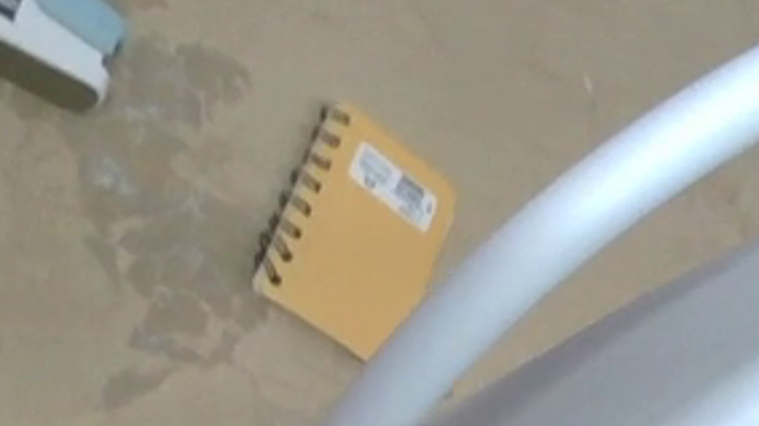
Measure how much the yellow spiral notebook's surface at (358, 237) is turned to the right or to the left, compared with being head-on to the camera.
To the right by 36 degrees

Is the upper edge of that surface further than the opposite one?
Yes

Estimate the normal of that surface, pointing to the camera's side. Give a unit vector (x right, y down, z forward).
(0.59, -0.24, -0.77)

